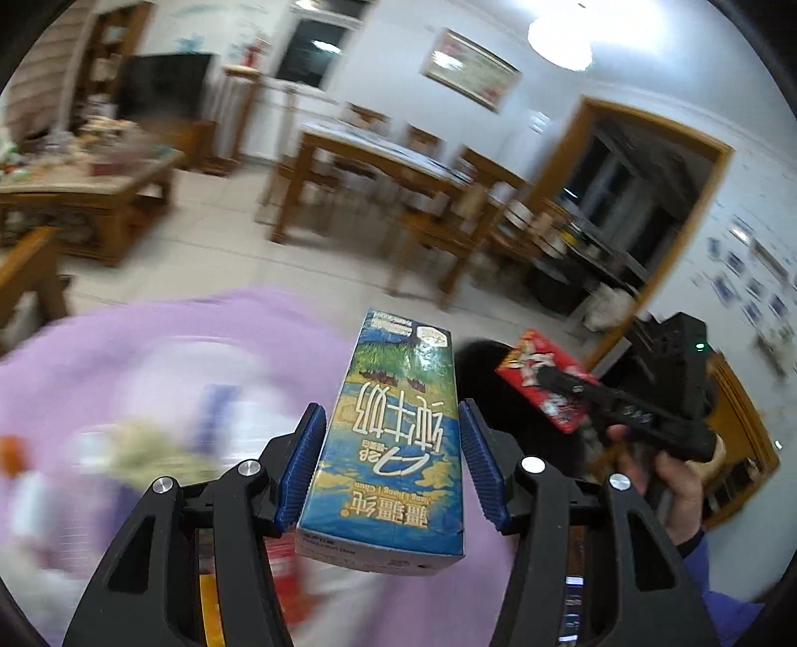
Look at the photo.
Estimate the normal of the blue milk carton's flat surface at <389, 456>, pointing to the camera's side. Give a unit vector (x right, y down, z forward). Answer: [0.24, -0.81, -0.53]
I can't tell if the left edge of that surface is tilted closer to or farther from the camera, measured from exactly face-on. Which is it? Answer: closer to the camera
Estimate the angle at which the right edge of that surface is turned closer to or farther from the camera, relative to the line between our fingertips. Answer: 13° farther from the camera
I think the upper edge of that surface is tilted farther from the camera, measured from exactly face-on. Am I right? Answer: yes
